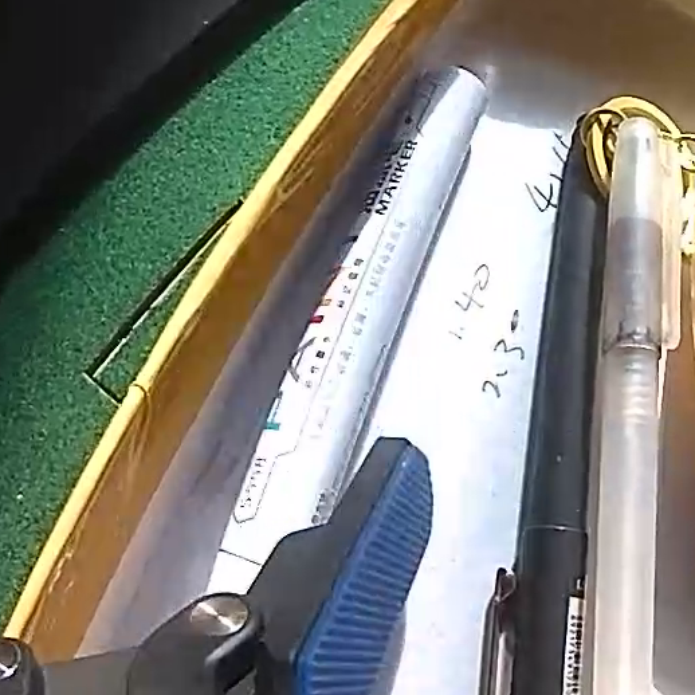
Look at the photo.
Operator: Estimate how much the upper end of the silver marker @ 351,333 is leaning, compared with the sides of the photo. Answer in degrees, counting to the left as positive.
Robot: -24
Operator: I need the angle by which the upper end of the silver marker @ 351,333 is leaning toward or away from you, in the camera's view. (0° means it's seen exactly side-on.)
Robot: 26° away
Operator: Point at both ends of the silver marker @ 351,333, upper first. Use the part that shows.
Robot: 474,73 and 245,599
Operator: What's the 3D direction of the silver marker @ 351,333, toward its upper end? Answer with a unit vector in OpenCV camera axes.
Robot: (0.38, -0.85, 0.37)
